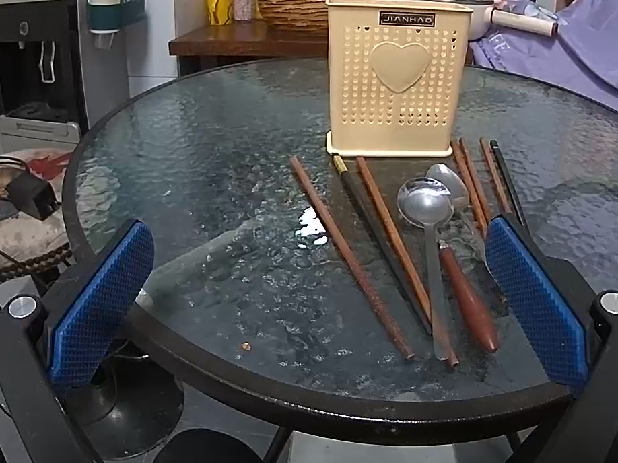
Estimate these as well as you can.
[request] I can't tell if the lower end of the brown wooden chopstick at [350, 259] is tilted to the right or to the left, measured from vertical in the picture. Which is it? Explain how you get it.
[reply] Ends: lower [411, 359]; upper [291, 156]
Result: To the right
